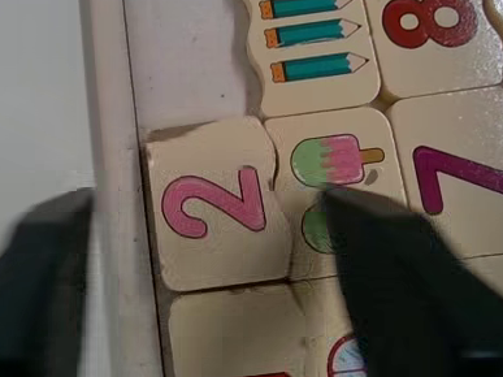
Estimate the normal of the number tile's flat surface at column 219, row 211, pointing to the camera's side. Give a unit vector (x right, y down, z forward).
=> (0.06, -0.13, -0.99)
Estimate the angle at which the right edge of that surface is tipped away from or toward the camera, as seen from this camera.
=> 0°
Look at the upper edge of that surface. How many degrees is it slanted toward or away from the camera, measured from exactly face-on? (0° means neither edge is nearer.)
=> 5° away
